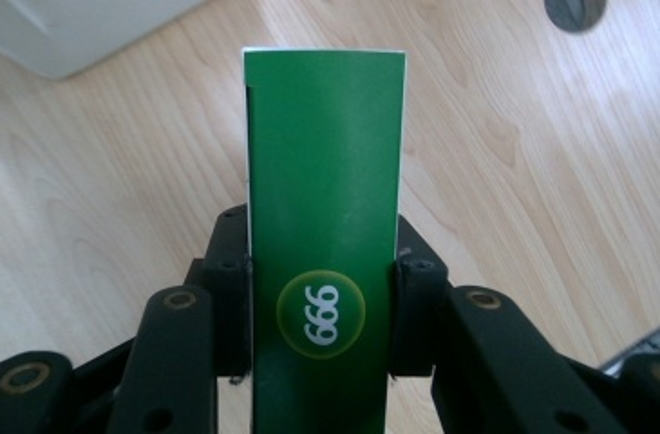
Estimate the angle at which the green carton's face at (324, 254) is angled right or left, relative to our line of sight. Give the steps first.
Normal (right, down, forward): (0.14, 0.16, -0.98)
Result: 7 deg right
